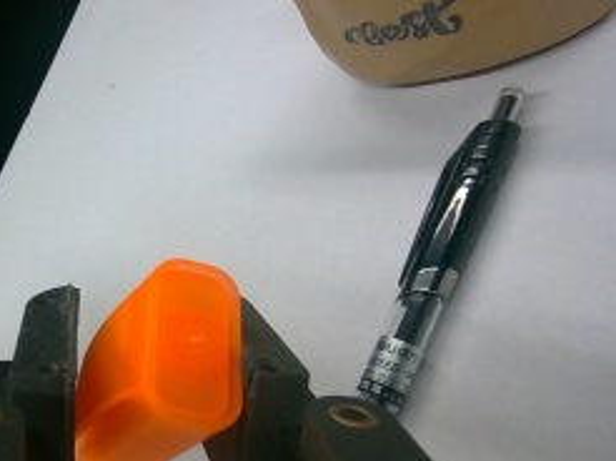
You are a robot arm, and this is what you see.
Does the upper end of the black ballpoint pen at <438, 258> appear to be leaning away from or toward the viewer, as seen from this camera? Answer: away
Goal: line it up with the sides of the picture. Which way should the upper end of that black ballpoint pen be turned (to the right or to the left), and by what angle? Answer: turn it 23° left
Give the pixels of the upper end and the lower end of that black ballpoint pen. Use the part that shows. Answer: <511, 87> and <375, 405>
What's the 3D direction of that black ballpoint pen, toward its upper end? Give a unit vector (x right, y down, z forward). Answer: (0.35, -0.89, 0.28)
